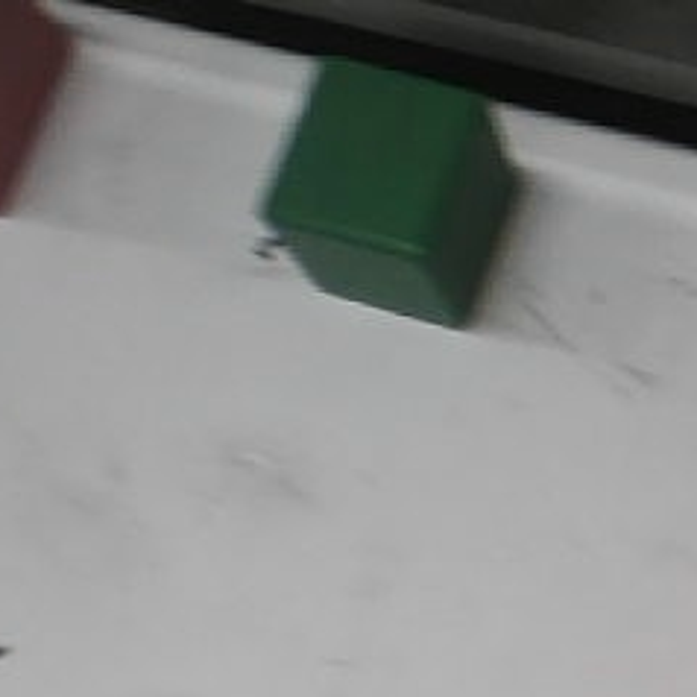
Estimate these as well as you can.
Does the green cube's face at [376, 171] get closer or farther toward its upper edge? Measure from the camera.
farther
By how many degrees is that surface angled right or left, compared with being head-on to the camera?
19° left
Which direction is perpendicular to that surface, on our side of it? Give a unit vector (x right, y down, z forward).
(-0.31, -0.36, -0.88)
